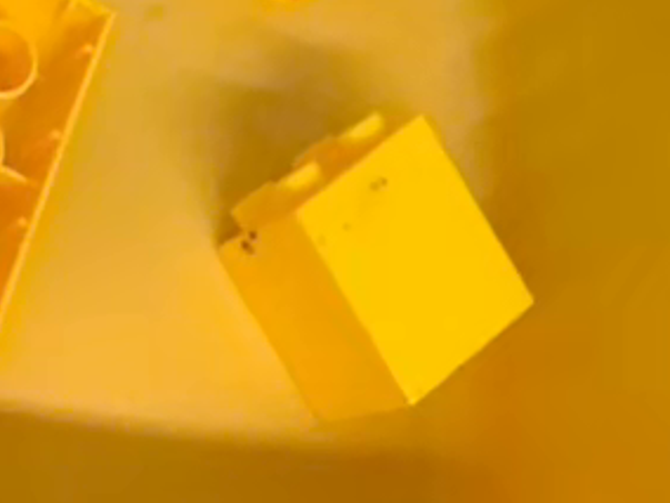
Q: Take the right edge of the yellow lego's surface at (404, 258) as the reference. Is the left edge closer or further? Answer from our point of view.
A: closer
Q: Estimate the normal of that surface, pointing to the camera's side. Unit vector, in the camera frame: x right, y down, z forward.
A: [0.47, -0.17, -0.86]
